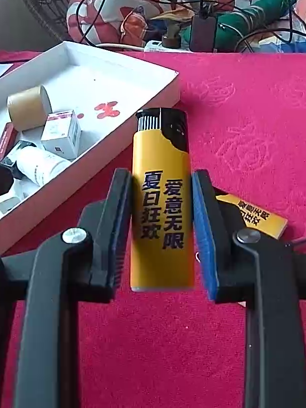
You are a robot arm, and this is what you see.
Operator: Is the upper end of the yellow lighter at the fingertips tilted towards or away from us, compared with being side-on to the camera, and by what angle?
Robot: 21° away from us
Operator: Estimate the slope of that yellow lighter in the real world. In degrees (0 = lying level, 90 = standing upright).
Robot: 16°
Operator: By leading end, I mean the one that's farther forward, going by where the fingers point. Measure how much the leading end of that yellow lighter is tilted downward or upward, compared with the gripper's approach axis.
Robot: 37° upward
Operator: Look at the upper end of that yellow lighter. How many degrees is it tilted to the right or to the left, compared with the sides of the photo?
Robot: 0°
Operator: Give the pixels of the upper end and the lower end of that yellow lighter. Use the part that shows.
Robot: <161, 107> and <162, 291>
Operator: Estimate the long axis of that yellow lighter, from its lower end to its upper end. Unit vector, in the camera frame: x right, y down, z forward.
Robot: [0.01, -0.95, 0.31]
